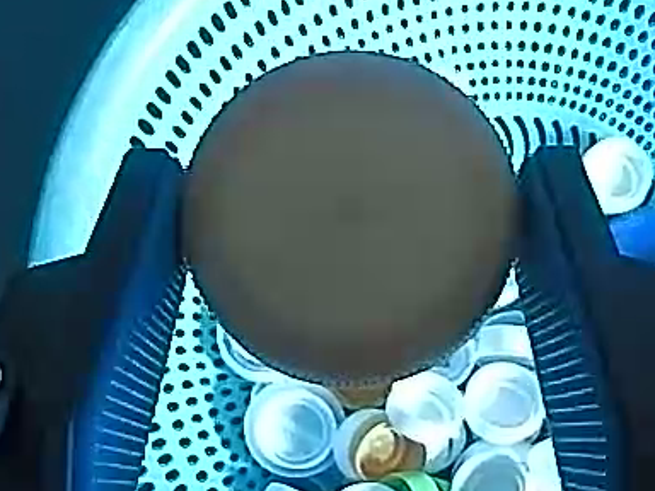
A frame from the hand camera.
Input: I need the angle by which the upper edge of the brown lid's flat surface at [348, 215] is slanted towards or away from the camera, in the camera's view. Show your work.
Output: Normal (right, down, forward): (-0.04, -0.07, -1.00)
Result: 6° away
